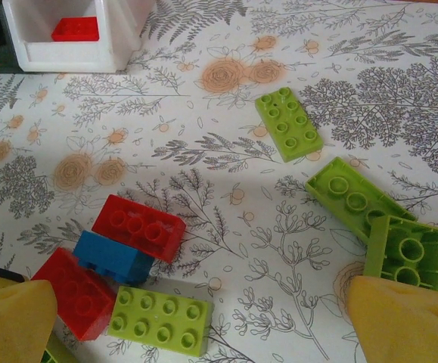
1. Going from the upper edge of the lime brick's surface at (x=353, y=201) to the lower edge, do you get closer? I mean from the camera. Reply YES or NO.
YES
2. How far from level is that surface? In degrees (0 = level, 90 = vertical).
4°
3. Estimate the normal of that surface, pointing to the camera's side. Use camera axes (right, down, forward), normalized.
x=-0.23, y=-0.39, z=-0.89
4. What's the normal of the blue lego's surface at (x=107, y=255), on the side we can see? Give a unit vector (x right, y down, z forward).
x=-0.18, y=-0.40, z=-0.90
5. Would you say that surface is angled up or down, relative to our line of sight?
up
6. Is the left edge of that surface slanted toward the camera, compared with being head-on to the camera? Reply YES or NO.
NO
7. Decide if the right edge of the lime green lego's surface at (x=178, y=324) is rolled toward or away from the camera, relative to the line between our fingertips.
toward
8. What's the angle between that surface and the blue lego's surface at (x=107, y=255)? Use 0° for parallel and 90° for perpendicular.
2°
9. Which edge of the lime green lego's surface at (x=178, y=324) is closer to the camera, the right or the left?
right
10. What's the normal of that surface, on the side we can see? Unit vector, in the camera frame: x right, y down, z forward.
x=-0.21, y=-0.39, z=-0.90
